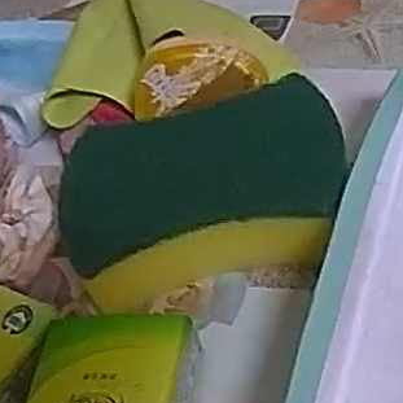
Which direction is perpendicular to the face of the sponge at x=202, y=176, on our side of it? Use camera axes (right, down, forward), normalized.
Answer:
[-0.24, -0.66, -0.71]
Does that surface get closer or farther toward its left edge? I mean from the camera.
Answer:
Farther
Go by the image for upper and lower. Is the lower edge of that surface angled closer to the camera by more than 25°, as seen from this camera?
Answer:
Yes
